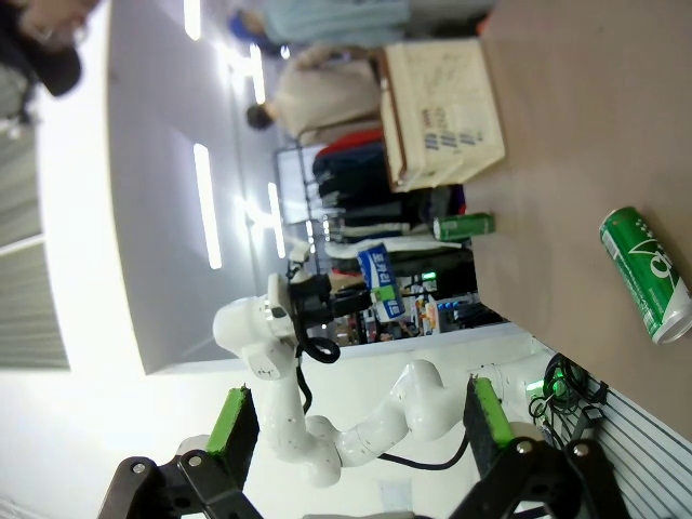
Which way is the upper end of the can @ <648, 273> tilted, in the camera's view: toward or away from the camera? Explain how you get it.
Ends: upper <611, 212>; lower <679, 337>
Axis, lower to upper (right, down, forward): (-0.02, -0.74, 0.67)
Result: away from the camera
